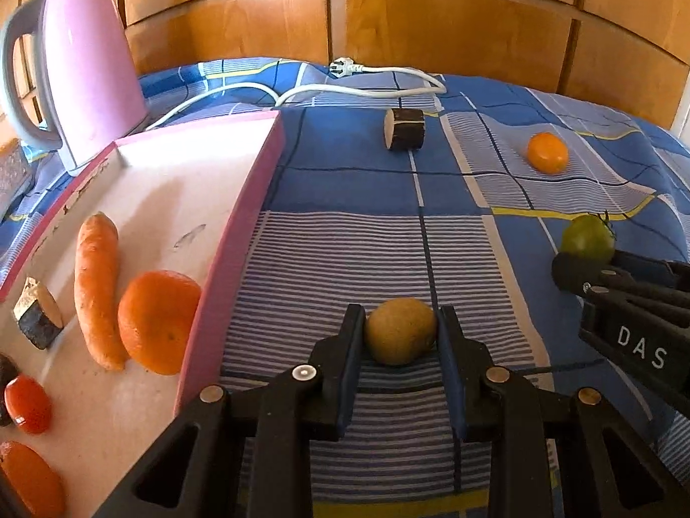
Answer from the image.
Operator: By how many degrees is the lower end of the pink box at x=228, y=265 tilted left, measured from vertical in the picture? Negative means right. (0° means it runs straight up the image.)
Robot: 17
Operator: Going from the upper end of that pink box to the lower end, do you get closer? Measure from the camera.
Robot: Yes
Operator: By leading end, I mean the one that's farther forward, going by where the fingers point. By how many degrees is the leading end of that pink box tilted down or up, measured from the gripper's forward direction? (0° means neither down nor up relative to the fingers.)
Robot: 28° up
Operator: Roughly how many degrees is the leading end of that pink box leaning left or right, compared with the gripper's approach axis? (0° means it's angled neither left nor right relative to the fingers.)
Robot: 8° left
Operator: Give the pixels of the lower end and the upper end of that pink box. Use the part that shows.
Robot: x=196, y=416 and x=286, y=121
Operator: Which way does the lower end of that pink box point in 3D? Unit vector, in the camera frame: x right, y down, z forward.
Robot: x=0.00, y=0.74, z=-0.67
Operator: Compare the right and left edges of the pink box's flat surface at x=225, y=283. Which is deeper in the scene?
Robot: The right edge
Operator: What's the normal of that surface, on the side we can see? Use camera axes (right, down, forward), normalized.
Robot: x=1.00, y=0.01, z=0.01
